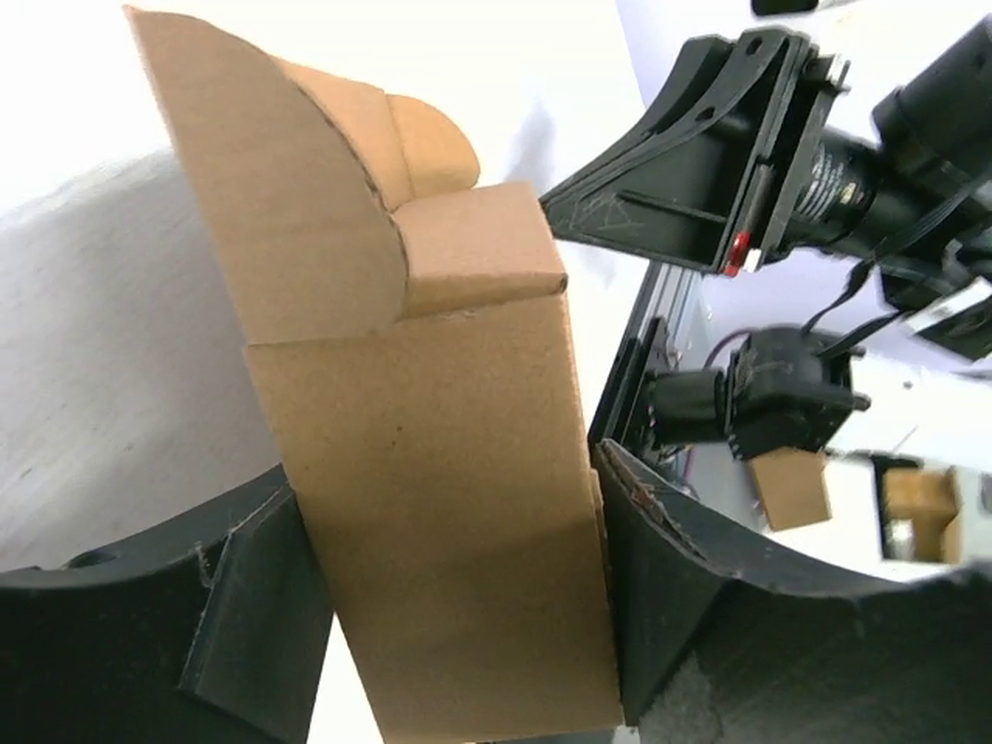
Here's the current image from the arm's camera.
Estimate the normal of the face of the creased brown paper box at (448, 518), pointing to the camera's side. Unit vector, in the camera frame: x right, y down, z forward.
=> (0.00, 0.33, -0.95)
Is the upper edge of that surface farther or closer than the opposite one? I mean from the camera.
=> closer
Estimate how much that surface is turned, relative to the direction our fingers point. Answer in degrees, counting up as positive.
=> 31
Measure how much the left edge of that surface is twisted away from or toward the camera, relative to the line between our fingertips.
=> 0°
